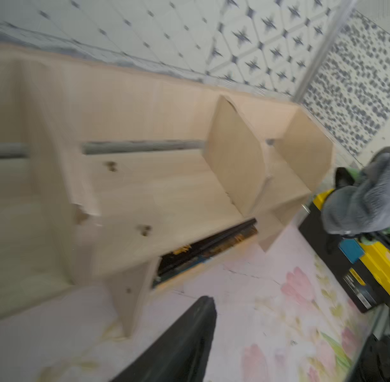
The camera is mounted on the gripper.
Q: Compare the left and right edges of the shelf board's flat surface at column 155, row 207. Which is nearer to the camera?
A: Left.
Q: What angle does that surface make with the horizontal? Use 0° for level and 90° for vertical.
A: 1 degree.
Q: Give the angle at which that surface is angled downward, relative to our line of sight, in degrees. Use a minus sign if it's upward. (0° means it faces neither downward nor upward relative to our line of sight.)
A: -40
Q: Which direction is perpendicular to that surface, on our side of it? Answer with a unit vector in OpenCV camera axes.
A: [0.25, -0.67, -0.70]
